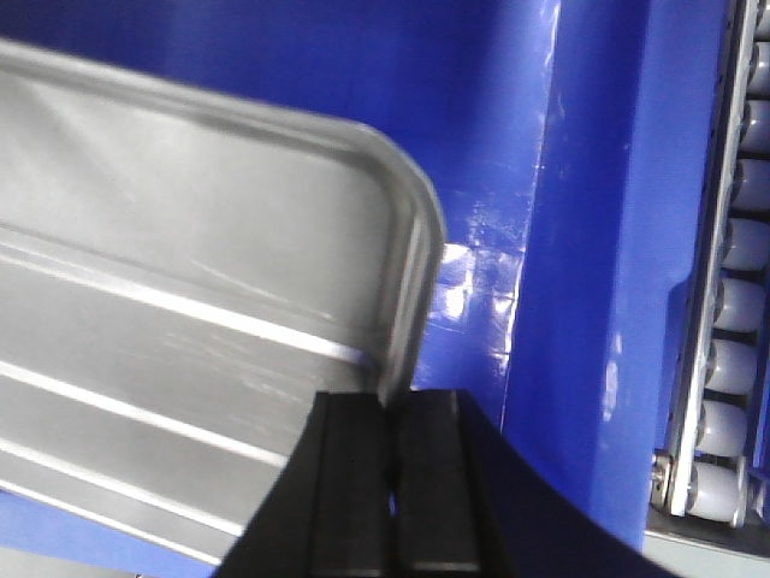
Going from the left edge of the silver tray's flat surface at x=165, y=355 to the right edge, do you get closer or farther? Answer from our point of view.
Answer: closer
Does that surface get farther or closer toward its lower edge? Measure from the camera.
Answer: farther
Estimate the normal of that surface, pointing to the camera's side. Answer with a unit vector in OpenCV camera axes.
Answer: x=-0.26, y=0.18, z=-0.95
